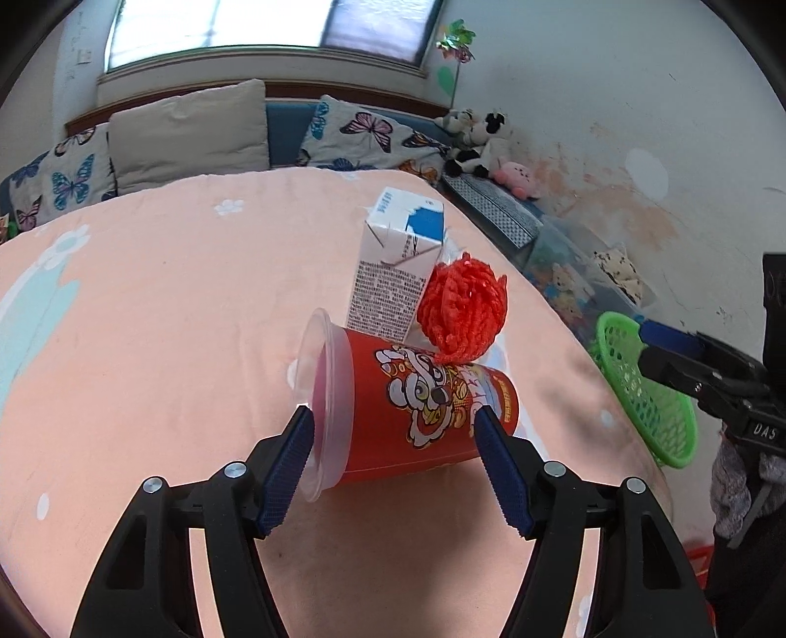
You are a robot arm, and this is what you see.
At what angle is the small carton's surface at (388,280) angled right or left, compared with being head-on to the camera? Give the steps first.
Normal (right, down, forward): (-0.15, 0.64, -0.75)
Result: 11° left
